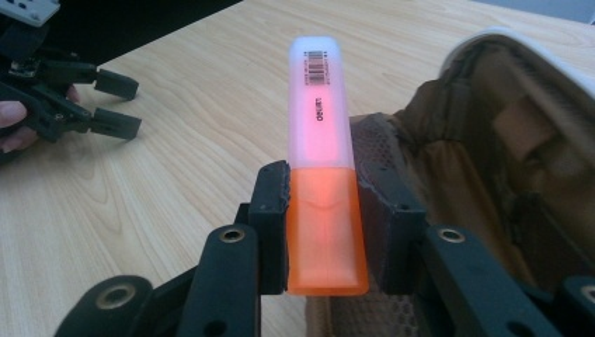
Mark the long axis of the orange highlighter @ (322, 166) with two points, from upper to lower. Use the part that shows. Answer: (315, 35) and (329, 295)
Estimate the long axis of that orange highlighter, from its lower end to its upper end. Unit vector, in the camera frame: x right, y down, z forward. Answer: (-0.01, -0.87, 0.50)
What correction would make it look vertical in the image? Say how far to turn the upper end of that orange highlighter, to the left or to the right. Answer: turn it 3 degrees right
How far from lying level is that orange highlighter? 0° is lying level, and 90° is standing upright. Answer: 11 degrees
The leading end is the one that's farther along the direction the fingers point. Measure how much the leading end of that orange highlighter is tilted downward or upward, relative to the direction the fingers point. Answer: 43 degrees up
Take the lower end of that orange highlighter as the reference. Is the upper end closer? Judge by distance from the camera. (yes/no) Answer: no
